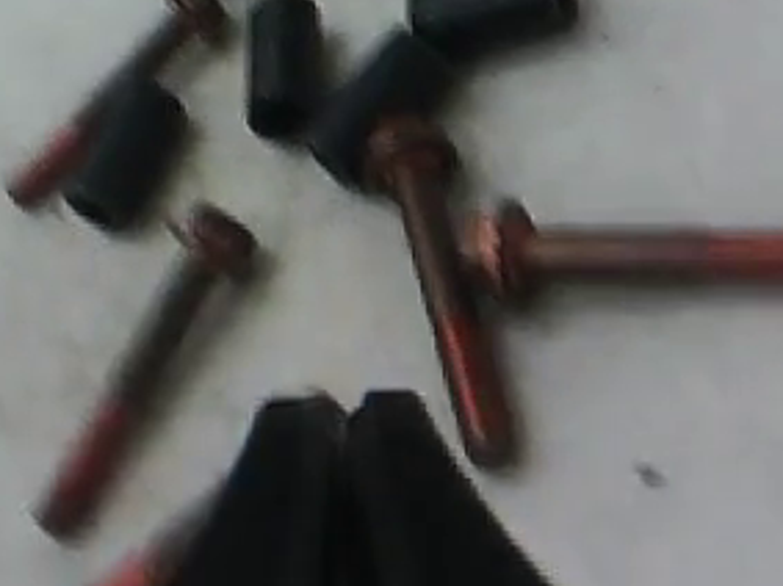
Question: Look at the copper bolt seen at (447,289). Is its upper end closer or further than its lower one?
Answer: Further.

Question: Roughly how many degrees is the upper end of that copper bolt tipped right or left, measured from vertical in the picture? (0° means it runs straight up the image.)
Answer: 16° left.

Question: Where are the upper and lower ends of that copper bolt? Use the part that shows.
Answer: (398,118) and (498,467)

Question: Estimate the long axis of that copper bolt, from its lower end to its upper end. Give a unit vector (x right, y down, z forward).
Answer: (-0.19, -0.76, 0.62)

